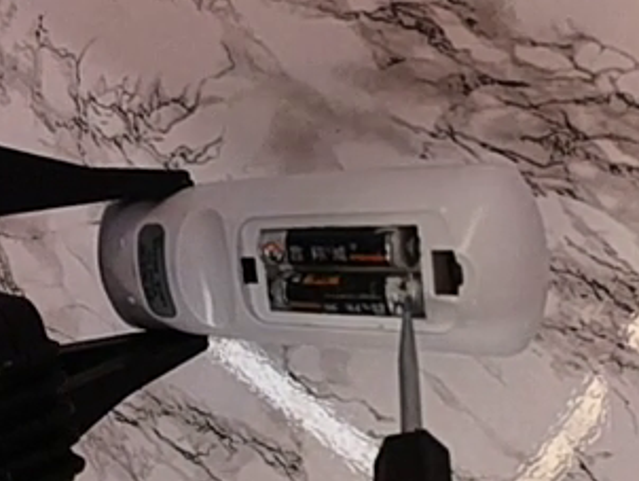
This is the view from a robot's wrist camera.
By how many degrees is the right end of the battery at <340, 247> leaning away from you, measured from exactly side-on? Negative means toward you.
-33
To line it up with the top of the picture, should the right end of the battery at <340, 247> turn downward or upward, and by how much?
0°
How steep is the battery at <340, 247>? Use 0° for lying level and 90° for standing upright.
6°
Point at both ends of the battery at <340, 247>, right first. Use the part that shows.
<420, 247> and <261, 246>
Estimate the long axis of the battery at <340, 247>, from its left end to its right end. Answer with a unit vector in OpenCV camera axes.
(0.83, 0.00, -0.56)
